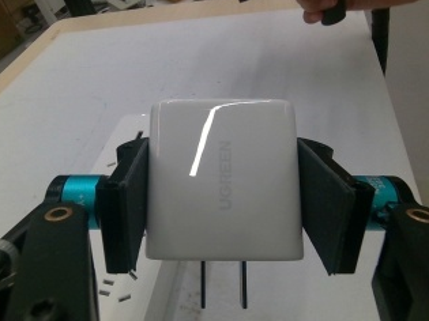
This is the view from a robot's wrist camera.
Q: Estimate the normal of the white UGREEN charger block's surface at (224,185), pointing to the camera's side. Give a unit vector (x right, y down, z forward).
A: [0.02, -0.15, -0.99]
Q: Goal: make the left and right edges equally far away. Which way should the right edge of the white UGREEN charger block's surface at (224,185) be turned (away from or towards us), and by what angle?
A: Turn it 3 deg towards us.
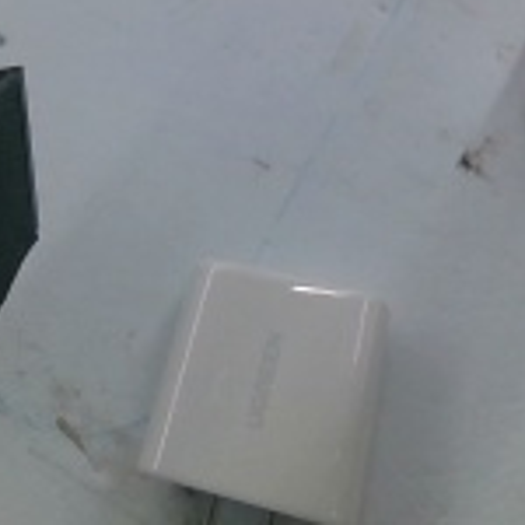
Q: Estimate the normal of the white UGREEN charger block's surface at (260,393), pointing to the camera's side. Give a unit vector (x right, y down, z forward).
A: [-0.08, -0.32, -0.94]
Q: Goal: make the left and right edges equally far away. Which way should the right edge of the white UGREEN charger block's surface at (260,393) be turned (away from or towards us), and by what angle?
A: Turn it 5 deg away from us.
